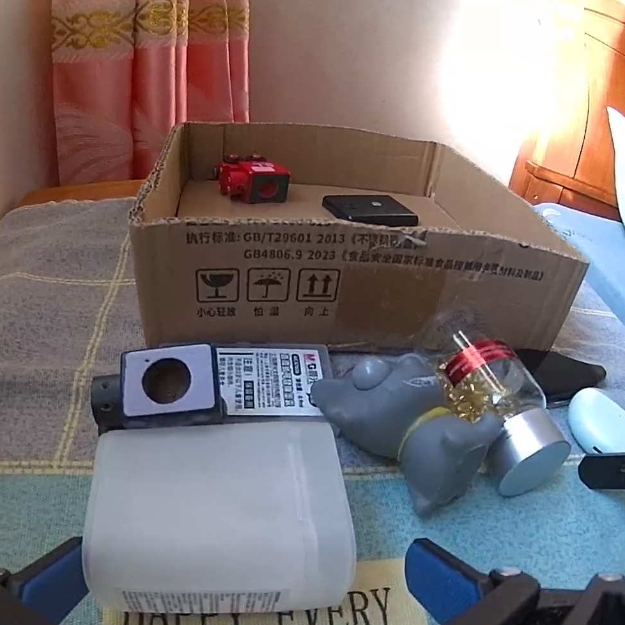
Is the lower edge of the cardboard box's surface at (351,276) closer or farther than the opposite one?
farther
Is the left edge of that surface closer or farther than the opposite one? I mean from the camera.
closer
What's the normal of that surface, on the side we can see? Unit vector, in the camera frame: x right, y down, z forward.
[0.16, 0.57, -0.80]
